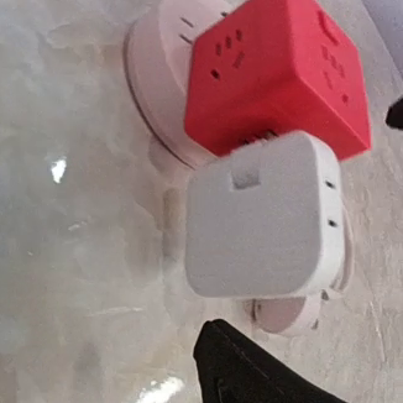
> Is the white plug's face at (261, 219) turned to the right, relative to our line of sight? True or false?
false
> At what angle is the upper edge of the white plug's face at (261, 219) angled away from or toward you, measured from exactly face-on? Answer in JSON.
{"direction": "away", "degrees": 10}
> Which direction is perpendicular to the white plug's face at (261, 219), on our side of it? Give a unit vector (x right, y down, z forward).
x=-0.65, y=-0.17, z=-0.74
